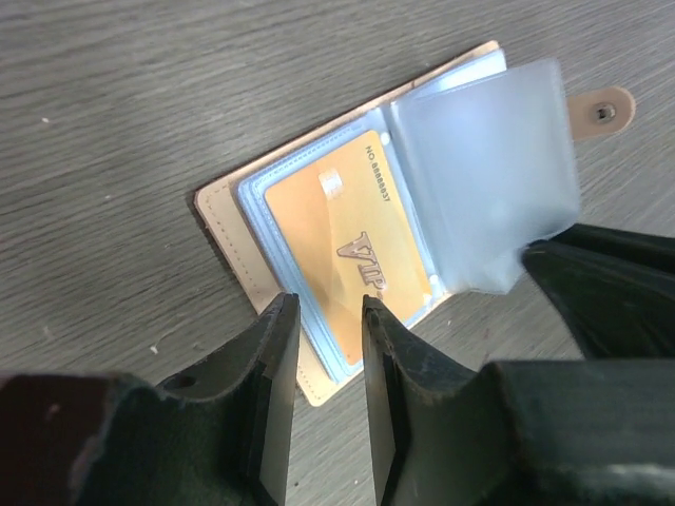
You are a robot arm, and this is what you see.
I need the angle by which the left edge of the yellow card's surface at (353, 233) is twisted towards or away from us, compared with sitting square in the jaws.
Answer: 28 degrees towards us
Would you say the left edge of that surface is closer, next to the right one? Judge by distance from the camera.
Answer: yes
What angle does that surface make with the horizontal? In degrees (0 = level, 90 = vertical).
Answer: 2 degrees
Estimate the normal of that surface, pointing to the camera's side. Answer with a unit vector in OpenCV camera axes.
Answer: x=0.49, y=0.16, z=-0.86
